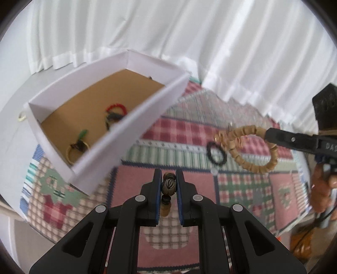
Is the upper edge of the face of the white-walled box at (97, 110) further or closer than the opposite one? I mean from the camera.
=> further
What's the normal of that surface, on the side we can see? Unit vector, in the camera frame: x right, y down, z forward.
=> [0.24, -0.58, -0.78]
